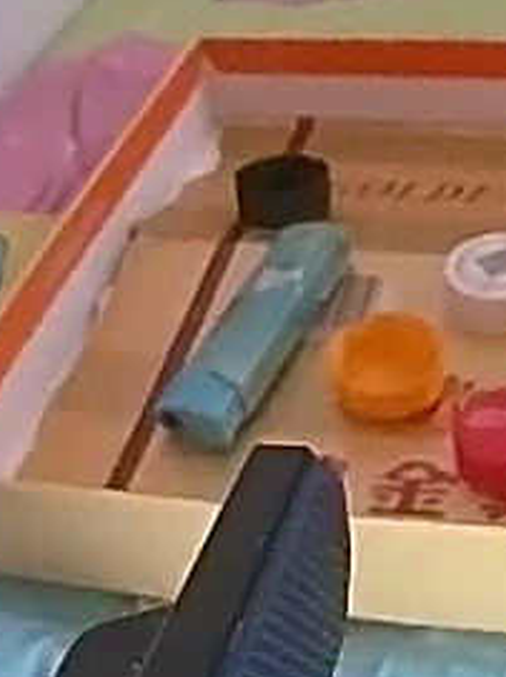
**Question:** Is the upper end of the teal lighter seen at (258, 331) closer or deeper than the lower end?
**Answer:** Deeper.

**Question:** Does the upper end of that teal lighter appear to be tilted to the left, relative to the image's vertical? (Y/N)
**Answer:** N

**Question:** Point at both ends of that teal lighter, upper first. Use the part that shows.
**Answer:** (334, 223) and (184, 440)

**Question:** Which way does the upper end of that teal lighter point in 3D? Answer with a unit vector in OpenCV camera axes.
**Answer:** (0.45, -0.64, 0.63)

